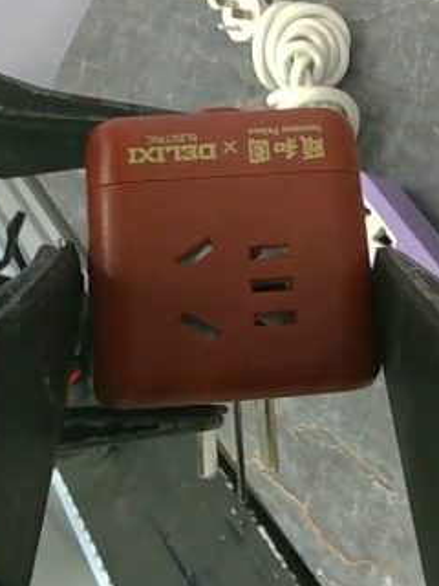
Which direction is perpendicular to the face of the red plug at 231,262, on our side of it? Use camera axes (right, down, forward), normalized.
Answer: [0.00, -0.04, -1.00]
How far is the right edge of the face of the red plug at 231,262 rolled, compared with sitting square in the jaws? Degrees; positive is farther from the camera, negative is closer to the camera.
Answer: 1
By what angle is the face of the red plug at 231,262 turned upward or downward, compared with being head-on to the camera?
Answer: Upward by 5°.
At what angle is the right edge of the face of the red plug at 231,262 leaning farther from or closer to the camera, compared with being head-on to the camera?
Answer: Farther from the camera by 1°.
